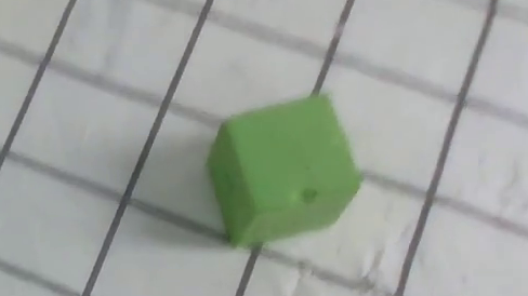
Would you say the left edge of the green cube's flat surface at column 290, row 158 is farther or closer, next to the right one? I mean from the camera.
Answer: Closer.
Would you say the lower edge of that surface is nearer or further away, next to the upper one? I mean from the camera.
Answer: Nearer.
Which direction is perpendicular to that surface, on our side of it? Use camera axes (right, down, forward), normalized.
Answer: x=0.21, y=-0.39, z=-0.90
